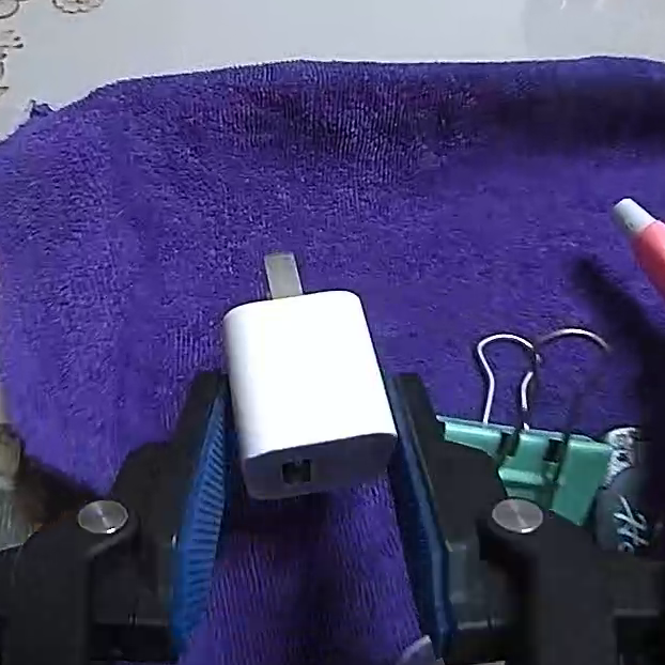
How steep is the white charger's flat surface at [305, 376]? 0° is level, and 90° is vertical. 2°.
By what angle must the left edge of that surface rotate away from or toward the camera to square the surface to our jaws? Turn it 1° away from the camera.
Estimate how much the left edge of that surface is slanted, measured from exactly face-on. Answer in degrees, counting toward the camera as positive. 2
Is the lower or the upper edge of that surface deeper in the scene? The upper edge.
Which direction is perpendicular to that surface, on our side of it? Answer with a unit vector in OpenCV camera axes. x=0.07, y=-0.44, z=-0.90
